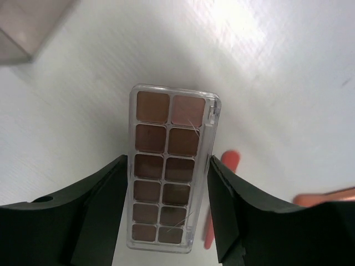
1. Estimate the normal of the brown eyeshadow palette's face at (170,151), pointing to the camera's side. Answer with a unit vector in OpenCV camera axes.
[-0.02, 0.32, -0.95]
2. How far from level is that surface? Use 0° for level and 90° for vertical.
4°
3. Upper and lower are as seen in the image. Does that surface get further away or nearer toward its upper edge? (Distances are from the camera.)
nearer
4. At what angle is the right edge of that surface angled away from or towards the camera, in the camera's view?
towards the camera by 3°
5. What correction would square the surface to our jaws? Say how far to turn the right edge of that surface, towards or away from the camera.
turn it away from the camera by 1°
